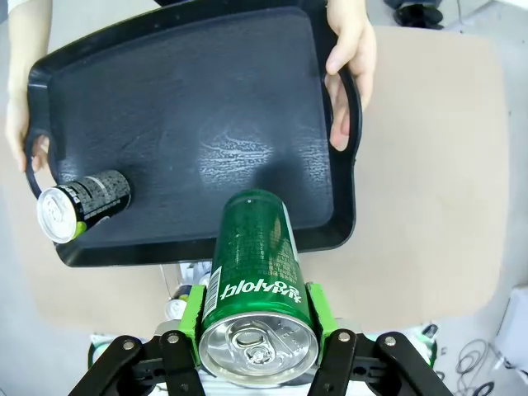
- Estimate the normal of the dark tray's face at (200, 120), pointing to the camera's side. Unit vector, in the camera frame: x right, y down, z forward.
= (-0.06, 0.23, -0.97)
